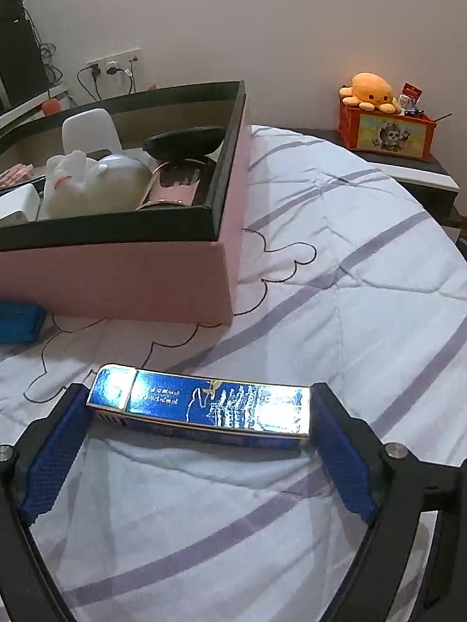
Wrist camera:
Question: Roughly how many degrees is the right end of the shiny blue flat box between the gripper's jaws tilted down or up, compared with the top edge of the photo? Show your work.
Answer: Ends: right (312, 418); left (89, 385)
Result: down by 8 degrees

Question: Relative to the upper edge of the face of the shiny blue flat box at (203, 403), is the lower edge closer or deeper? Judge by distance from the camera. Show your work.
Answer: Normal (right, down, forward): x=-0.01, y=-0.63, z=-0.78
Result: closer

